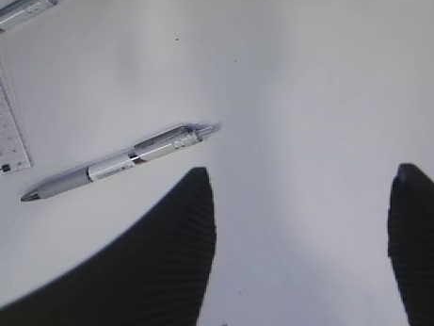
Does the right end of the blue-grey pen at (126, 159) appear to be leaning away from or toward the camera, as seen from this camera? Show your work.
Ends: right (216, 124); left (21, 200)
Axis, left to right (right, down, forward): (0.91, -0.34, -0.24)
Result: toward
